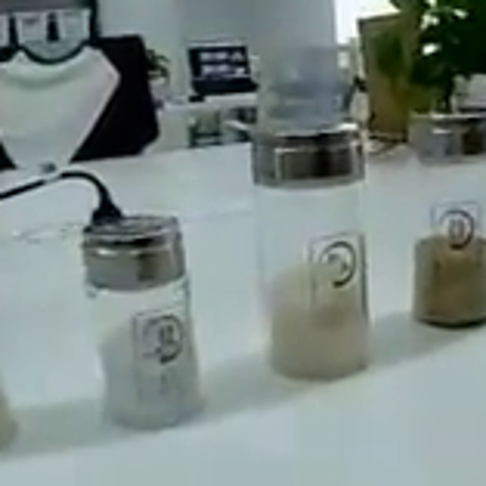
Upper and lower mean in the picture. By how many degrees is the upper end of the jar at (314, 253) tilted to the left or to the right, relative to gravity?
0°.

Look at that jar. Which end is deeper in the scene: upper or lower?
Lower.

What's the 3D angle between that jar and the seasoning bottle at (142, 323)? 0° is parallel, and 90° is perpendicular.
2°.

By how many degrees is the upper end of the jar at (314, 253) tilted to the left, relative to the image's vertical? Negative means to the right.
3

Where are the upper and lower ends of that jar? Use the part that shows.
(307, 128) and (318, 379)

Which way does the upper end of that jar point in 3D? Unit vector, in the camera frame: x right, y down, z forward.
x=-0.06, y=-0.98, z=-0.20

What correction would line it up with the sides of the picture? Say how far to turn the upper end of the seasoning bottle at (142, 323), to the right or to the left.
Turn it right by 7°.

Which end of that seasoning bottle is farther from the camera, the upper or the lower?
Lower.

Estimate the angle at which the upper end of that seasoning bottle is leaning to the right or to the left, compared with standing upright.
Left by 1°.

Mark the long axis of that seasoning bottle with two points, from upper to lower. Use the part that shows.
(129, 217) and (157, 427)

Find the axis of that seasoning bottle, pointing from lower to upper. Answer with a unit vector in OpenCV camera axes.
x=-0.09, y=-0.98, z=-0.18

